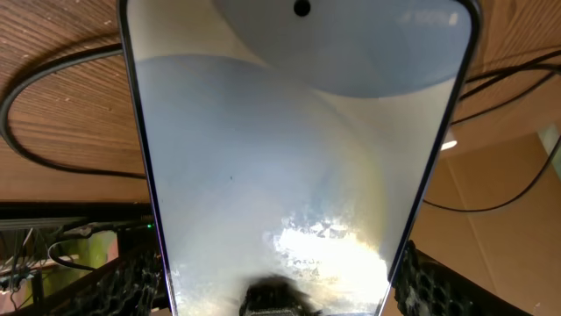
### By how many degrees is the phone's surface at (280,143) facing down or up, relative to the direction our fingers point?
down by 1 deg

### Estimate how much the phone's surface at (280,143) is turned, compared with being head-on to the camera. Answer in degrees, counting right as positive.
-1

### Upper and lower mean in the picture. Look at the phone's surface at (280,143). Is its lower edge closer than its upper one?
no

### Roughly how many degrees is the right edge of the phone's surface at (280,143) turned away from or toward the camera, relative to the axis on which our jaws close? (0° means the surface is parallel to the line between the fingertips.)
toward by 1 deg

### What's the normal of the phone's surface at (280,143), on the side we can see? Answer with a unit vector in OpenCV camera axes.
[-0.02, 0.46, -0.89]

